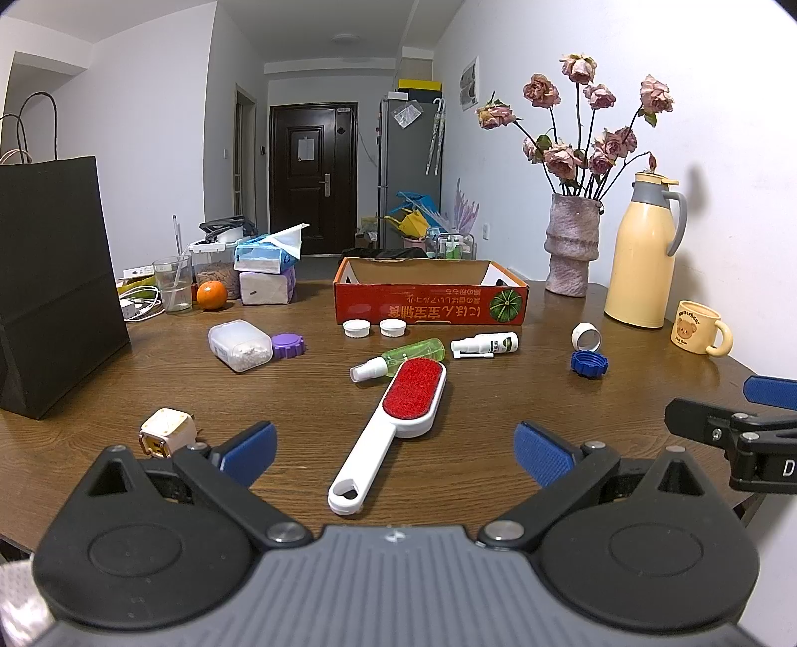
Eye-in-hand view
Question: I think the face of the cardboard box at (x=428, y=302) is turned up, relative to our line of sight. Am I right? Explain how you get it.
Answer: Normal (right, down, forward): (0.05, 0.40, -0.92)
Result: nope

